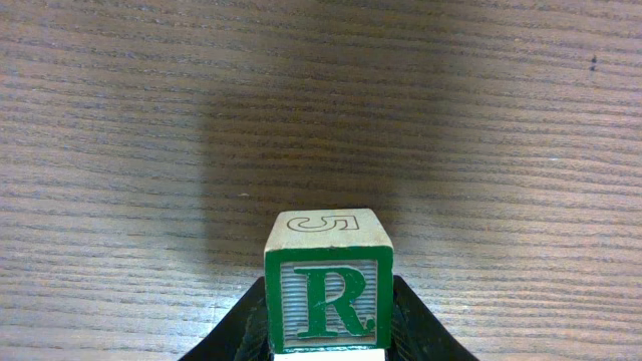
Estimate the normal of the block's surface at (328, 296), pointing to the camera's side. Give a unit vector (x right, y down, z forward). (0.02, 0.11, -0.99)
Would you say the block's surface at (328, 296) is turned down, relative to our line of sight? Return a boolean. True
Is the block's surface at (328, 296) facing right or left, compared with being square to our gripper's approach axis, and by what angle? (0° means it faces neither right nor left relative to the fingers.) Right by 1°.
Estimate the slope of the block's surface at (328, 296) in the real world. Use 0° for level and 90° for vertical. 5°.
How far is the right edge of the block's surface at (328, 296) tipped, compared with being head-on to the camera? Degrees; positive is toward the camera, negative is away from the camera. -2
